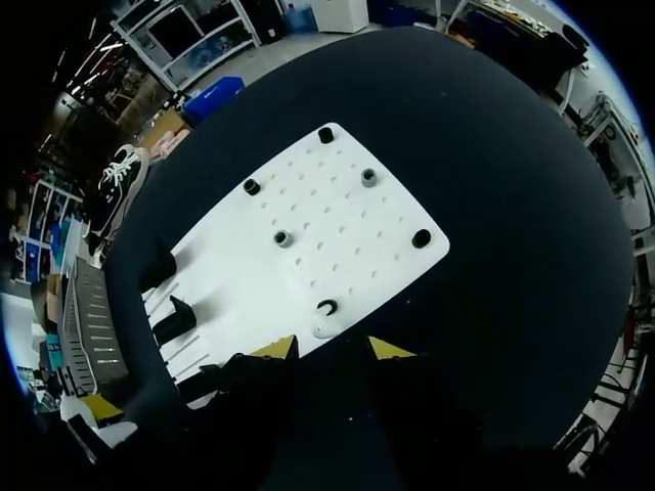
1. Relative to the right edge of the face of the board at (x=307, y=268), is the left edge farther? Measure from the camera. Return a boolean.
True
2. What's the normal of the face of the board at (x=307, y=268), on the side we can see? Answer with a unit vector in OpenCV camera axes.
x=-0.19, y=-0.23, z=-0.95
